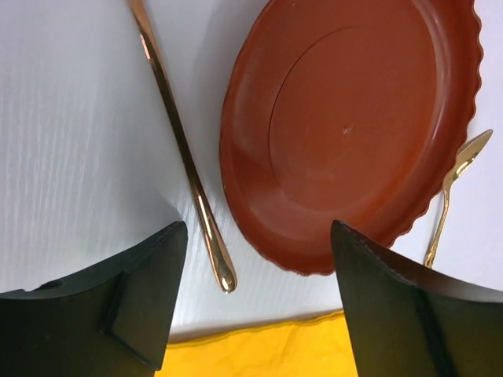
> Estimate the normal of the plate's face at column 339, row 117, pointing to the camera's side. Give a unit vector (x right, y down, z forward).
(0.43, 0.37, -0.82)
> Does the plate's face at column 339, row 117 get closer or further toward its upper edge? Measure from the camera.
closer
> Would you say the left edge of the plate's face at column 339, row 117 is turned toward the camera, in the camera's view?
yes
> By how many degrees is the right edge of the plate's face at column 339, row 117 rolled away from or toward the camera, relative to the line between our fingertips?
away by 27°
